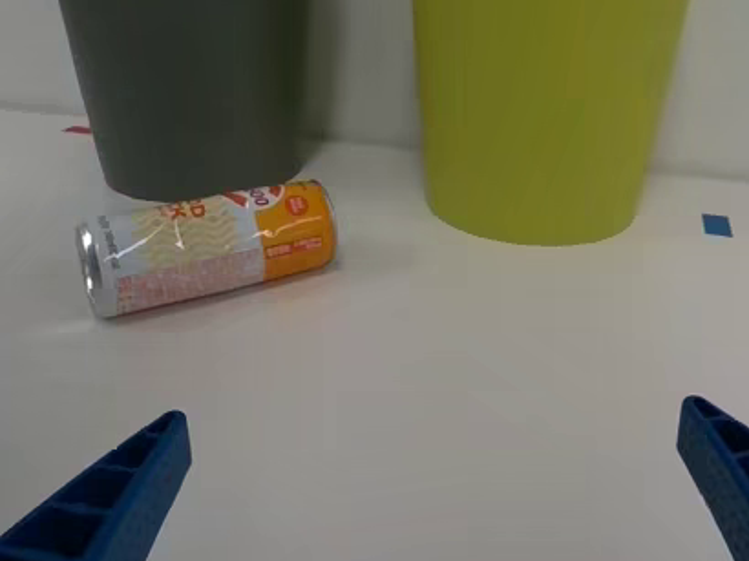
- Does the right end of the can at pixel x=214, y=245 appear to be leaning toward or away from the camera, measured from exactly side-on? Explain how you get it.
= Ends: right x=334, y=219; left x=83, y=275
Axis, left to right (right, down, forward): x=0.89, y=-0.24, z=0.40
Result: Away.
